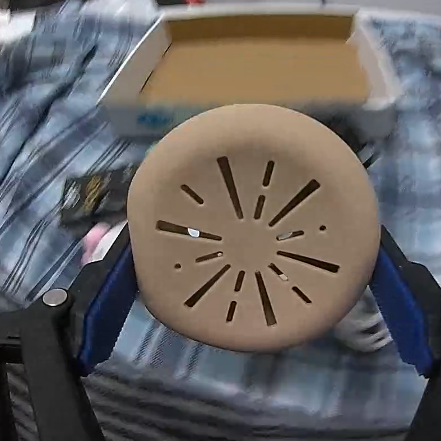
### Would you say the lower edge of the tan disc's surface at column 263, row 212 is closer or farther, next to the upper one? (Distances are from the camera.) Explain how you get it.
Normal (right, down, forward): [-0.14, 0.20, -0.97]
Result: farther

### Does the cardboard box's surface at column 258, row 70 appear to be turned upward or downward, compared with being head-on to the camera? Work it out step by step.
Normal (right, down, forward): [-0.15, -0.56, -0.82]
Result: up

